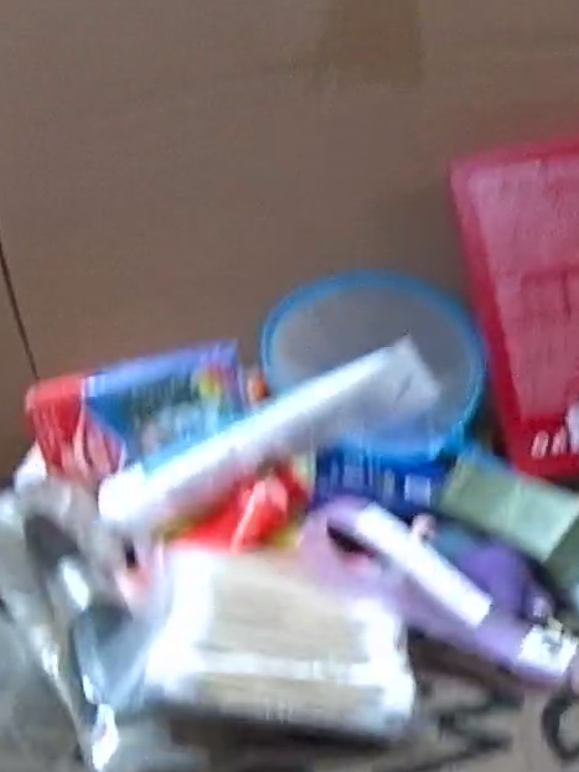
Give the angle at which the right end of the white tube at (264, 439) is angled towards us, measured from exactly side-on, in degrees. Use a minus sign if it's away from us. 16
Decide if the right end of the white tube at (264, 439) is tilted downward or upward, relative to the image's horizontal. upward
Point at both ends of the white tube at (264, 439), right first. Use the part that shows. (427, 359) and (105, 526)
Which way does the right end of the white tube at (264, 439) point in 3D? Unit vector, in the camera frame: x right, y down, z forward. (0.87, -0.44, -0.21)
